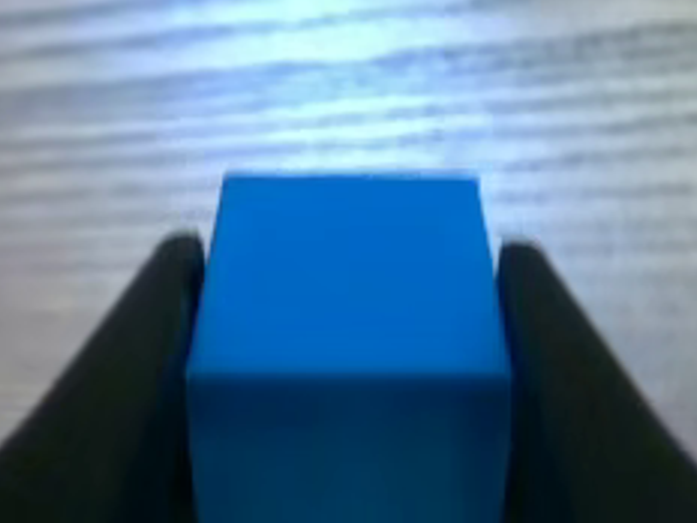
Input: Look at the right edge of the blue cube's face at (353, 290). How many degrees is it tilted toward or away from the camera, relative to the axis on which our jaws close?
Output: 1° toward.
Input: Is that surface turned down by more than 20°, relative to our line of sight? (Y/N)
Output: N
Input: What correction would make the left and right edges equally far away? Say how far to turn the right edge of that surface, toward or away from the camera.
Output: Turn it 1° toward the camera.
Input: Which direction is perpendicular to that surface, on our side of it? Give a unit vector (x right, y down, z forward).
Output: x=0.01, y=-0.70, z=-0.72
